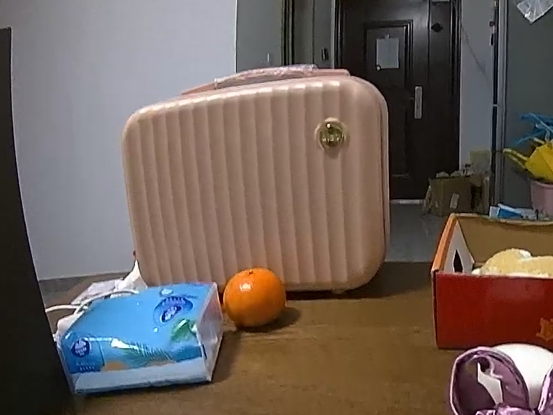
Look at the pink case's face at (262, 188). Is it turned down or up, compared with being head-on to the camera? Down.
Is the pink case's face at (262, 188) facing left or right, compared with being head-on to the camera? Left.
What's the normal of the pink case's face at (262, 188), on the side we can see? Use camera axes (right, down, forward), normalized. (-0.28, 0.20, -0.94)
